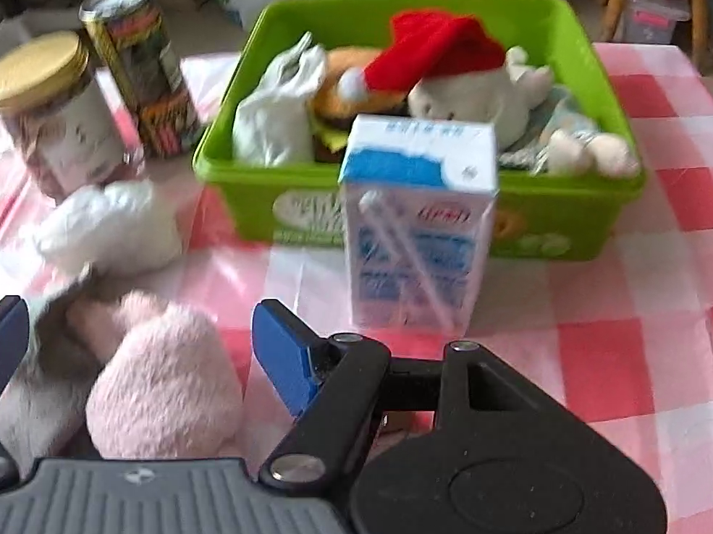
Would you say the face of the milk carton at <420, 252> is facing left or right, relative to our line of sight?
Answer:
left
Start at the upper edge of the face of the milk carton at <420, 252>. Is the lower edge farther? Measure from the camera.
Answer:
yep
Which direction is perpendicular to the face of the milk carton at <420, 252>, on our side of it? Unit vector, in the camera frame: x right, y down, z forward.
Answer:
x=-0.18, y=0.78, z=-0.60
